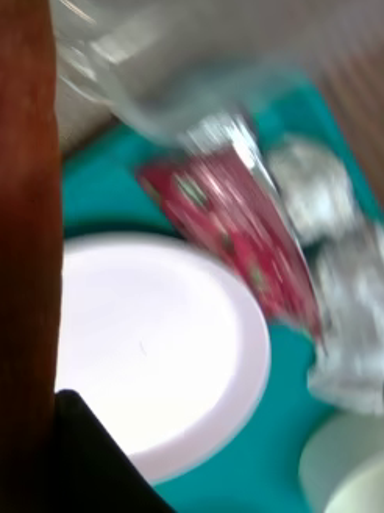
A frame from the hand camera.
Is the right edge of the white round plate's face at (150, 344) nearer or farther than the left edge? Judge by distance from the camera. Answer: farther
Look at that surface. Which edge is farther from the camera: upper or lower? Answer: the lower edge
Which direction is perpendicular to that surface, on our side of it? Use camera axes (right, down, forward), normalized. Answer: [0.32, 0.48, -0.81]
